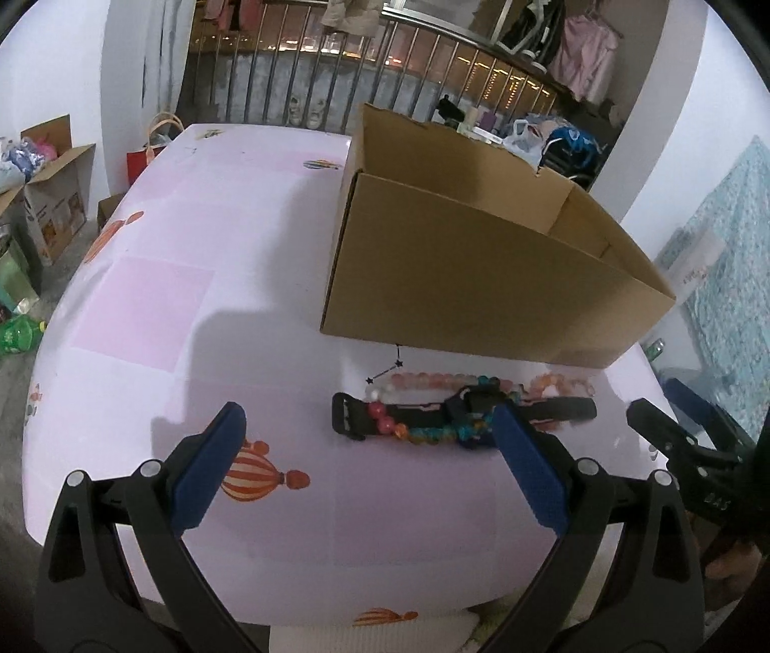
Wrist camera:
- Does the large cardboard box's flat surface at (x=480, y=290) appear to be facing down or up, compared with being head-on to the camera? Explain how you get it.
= Normal (right, down, forward): x=0.02, y=0.78, z=-0.62
Result: down
